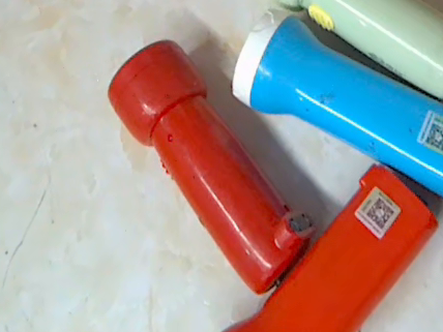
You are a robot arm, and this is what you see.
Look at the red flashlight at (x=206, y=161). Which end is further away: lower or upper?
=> the upper end
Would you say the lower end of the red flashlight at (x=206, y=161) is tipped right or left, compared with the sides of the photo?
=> right
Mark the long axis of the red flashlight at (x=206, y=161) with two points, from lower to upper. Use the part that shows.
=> (x=283, y=274) and (x=133, y=54)
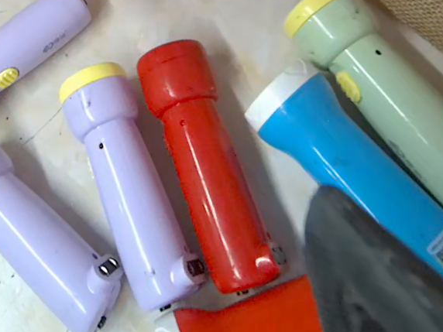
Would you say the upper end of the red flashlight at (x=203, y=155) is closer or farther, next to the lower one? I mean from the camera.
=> farther
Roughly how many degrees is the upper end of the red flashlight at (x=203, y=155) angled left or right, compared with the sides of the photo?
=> left by 18 degrees
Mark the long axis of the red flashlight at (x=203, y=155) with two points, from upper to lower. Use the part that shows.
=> (x=167, y=43) and (x=247, y=289)
